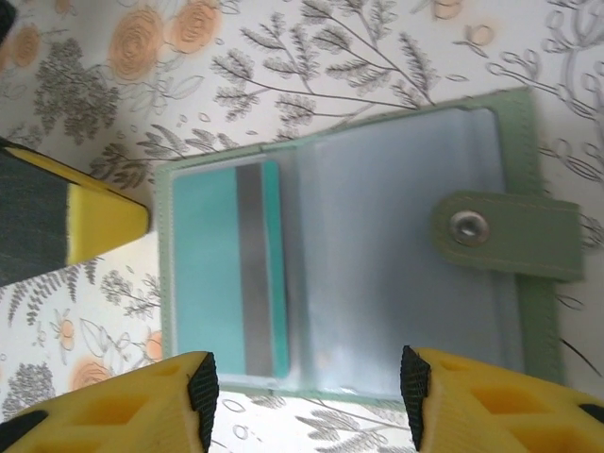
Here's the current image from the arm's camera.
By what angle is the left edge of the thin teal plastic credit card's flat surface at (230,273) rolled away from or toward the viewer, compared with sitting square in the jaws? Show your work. Normal (right, down, forward): [-0.40, -0.05, -0.91]
Line between the fingertips: [1.00, -0.02, -0.01]
Result: 23 degrees away
